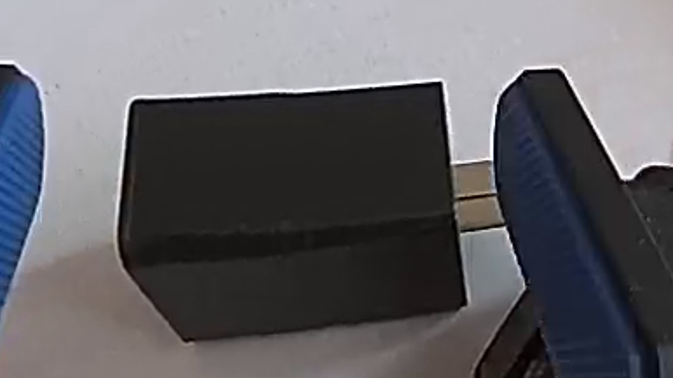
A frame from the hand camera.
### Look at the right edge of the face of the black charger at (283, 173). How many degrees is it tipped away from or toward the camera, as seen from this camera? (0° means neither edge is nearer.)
Toward the camera by 8°

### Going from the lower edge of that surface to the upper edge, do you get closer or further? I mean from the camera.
Further

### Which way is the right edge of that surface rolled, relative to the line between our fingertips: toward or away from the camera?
Toward the camera

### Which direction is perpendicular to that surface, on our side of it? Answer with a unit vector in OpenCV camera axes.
x=-0.09, y=-0.43, z=-0.90

